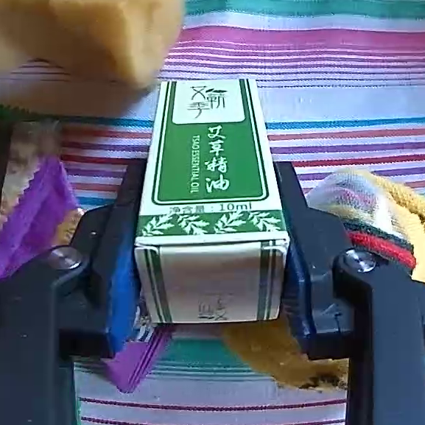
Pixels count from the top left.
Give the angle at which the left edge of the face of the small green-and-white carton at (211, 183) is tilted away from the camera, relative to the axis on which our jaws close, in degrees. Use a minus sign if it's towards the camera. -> 2
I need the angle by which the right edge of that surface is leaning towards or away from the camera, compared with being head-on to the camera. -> Towards by 2 degrees
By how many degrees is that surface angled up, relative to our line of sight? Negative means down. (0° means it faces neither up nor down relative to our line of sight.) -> 48
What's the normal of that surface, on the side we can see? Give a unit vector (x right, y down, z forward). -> (-0.03, -0.69, -0.72)
